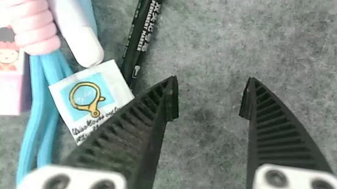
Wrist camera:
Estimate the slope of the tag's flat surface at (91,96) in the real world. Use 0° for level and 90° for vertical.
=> 13 deg
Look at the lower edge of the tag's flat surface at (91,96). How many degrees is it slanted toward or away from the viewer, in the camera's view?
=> toward by 1 deg
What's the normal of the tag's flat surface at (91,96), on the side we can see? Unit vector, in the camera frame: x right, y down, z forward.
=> (0.16, -0.02, -0.99)
